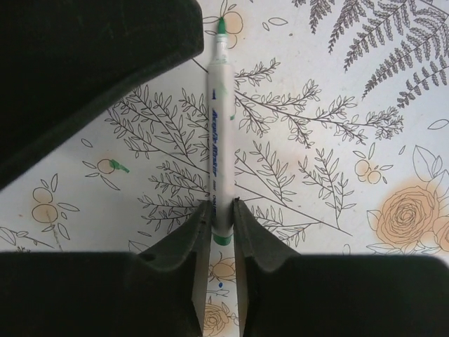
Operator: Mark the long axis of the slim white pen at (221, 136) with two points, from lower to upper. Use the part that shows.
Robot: (222, 245) and (220, 17)
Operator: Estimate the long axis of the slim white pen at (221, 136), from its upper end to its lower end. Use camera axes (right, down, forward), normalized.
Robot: [0.01, 0.97, 0.25]
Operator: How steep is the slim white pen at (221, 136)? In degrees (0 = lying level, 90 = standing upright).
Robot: 1 degree.
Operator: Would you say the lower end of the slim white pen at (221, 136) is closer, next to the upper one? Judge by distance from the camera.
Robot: Nope.
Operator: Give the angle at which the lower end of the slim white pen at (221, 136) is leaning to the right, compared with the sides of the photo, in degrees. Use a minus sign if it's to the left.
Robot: 0
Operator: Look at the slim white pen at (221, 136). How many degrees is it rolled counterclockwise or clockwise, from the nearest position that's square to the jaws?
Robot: 0 degrees.
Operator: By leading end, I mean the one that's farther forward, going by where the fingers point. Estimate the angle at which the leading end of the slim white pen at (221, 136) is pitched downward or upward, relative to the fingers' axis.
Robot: Up by 55 degrees.
